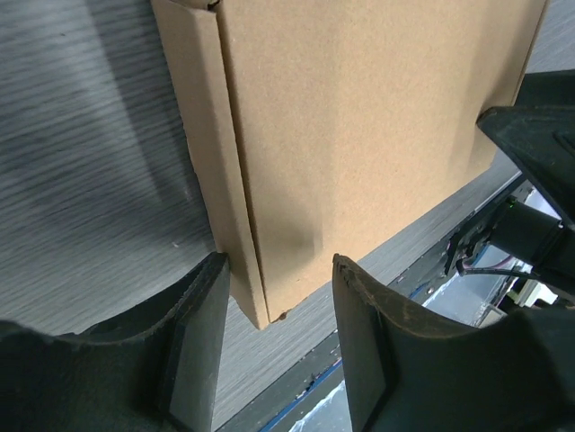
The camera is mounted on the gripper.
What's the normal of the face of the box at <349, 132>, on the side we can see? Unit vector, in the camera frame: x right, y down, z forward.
[0.62, 0.47, -0.62]
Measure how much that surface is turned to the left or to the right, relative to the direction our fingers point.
To the right by 39 degrees.
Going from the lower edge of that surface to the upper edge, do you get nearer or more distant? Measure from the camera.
Nearer.
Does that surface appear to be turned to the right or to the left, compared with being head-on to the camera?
To the right.
